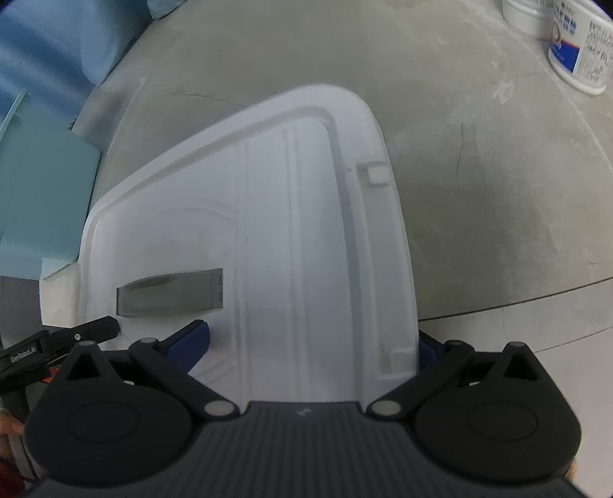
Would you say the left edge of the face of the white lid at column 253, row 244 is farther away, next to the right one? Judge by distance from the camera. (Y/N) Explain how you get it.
Normal (right, down, forward): x=-0.42, y=-0.15, z=-0.90
Result: Y
